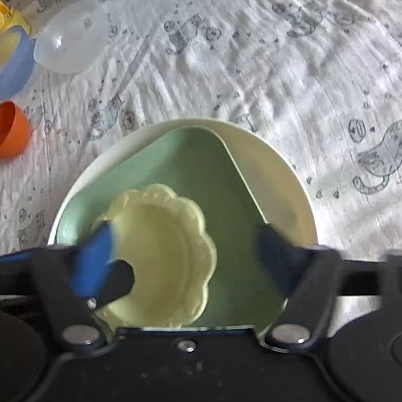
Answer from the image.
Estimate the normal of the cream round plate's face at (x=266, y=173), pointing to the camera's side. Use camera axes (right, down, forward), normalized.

[-0.43, -0.30, -0.86]

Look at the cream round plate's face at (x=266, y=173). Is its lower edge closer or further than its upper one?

Closer

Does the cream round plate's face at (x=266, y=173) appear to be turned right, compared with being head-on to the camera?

Nope

